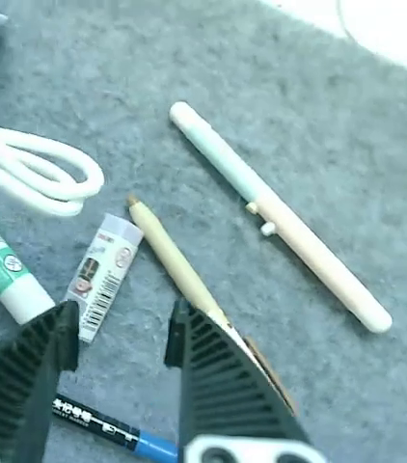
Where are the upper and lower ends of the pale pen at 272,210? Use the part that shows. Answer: 172,104 and 387,330
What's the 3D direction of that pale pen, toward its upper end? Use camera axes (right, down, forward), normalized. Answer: (-0.65, -0.75, 0.07)
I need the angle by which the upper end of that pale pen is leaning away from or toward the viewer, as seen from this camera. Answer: away by 1 degree
